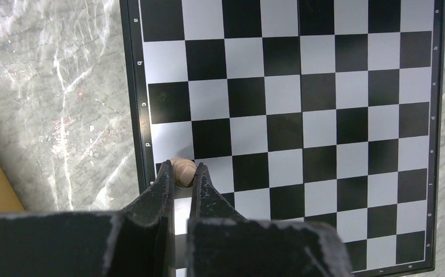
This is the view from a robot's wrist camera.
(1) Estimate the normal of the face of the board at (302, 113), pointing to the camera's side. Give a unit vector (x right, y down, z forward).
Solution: x=0.22, y=0.10, z=-0.97
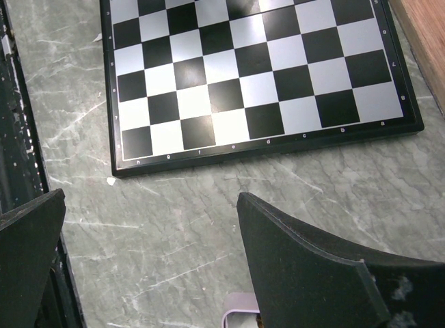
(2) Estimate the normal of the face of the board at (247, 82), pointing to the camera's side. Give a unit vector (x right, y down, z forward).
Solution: x=-0.05, y=-0.16, z=-0.99
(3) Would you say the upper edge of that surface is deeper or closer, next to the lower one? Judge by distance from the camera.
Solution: deeper
